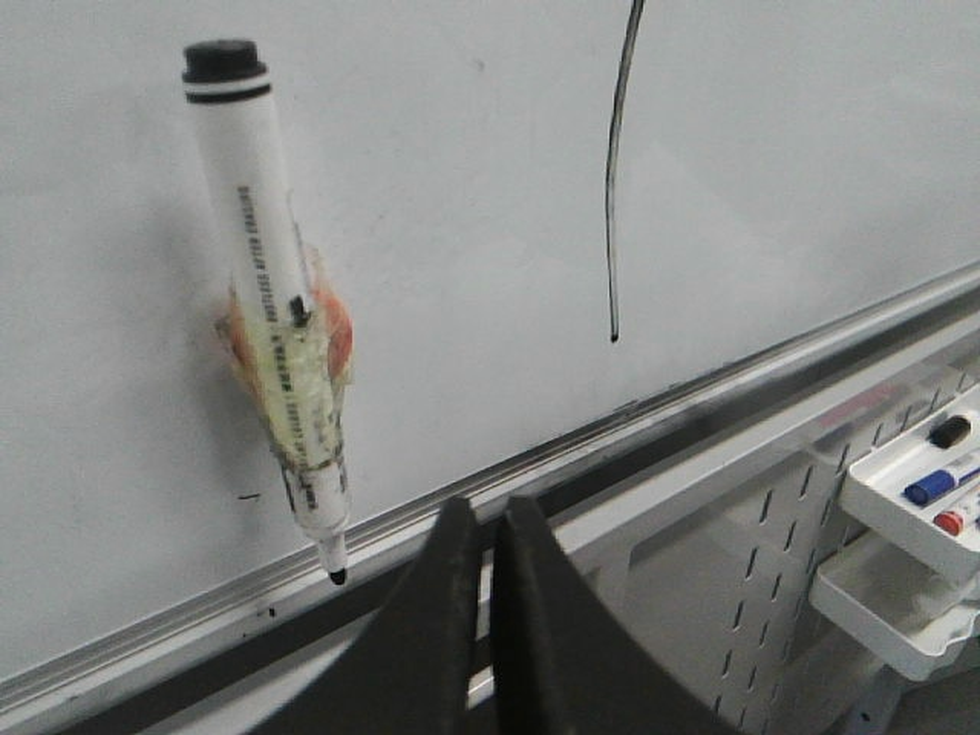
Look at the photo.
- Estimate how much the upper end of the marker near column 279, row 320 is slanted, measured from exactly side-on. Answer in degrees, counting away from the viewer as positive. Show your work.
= Ends: upper column 215, row 40; lower column 336, row 584
Axis, lower to upper (right, down, forward): (-0.05, -0.84, -0.53)
Result: -30
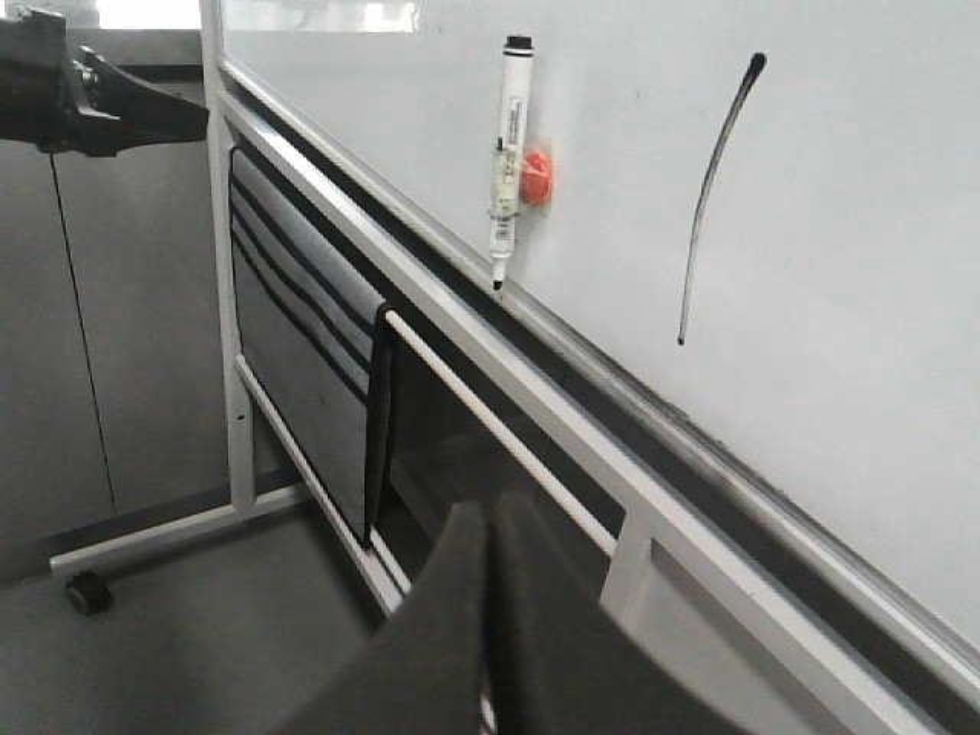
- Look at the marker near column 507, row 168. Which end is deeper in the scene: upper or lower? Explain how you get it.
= Ends: upper column 519, row 35; lower column 497, row 290
Axis, lower to upper (right, down, forward): (0.08, -0.85, -0.52)
Result: The lower end.
